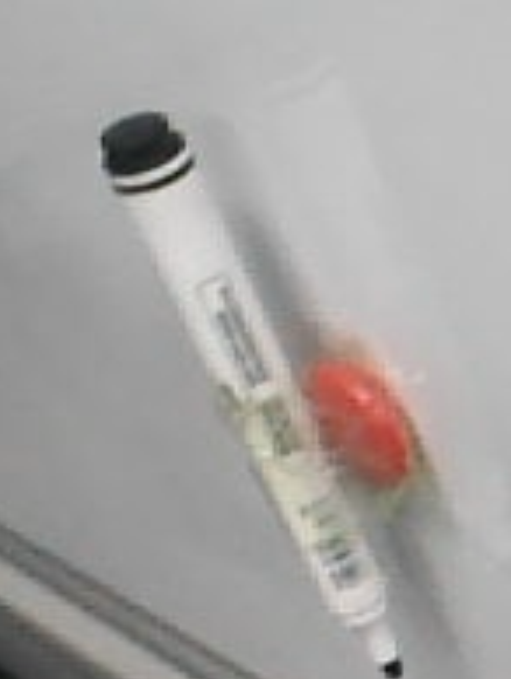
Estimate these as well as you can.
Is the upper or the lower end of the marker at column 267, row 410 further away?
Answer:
lower
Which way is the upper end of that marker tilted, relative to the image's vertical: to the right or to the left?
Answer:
left
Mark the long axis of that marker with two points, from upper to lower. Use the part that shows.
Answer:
column 124, row 118 and column 396, row 677
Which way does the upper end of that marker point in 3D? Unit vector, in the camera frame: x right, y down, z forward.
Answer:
x=-0.35, y=-0.80, z=-0.49
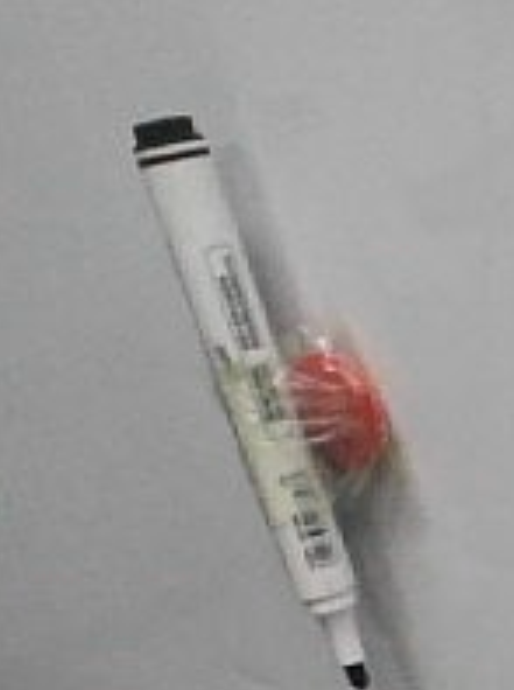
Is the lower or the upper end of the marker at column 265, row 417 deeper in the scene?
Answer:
lower
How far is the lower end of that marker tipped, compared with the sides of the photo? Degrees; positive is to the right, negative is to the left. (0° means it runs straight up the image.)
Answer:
19
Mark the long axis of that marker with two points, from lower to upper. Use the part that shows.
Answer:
column 360, row 689 and column 161, row 118
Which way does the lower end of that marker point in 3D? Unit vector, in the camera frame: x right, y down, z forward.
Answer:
x=0.27, y=0.96, z=0.12
